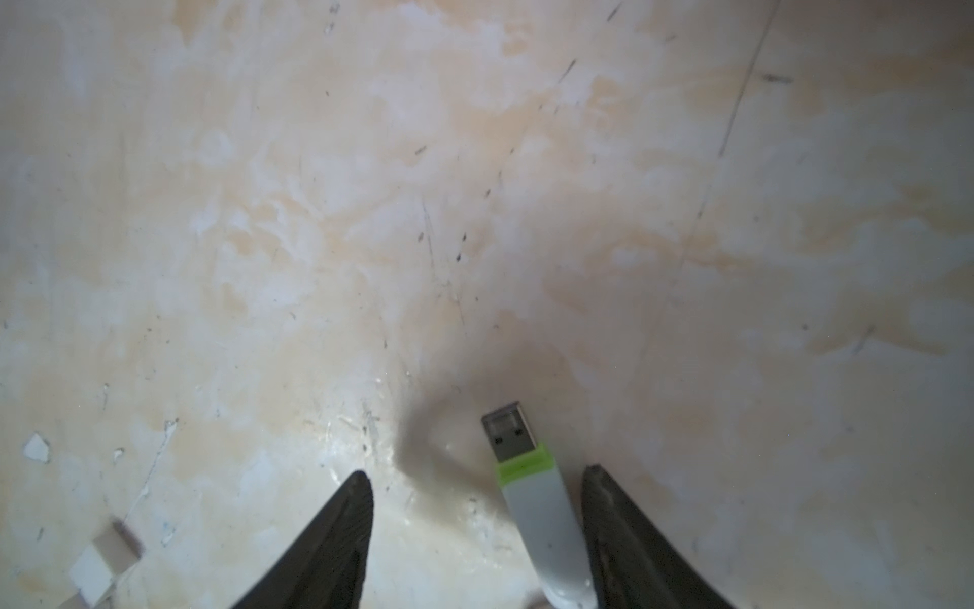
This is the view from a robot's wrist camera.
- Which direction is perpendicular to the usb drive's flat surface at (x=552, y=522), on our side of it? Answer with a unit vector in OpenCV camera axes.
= x=-0.17, y=-0.06, z=-0.98
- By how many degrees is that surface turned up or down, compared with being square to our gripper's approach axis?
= 31° up
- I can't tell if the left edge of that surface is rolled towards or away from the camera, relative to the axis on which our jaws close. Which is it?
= away
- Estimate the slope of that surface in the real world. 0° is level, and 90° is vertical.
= 8°
